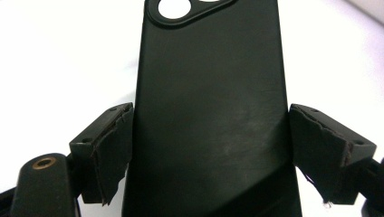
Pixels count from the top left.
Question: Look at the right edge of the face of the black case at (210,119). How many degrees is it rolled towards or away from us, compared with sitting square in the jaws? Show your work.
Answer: Normal (right, down, forward): [0.00, -0.25, -0.97]
Line between the fingertips: [1.00, 0.00, 0.00]
Result: 0 deg

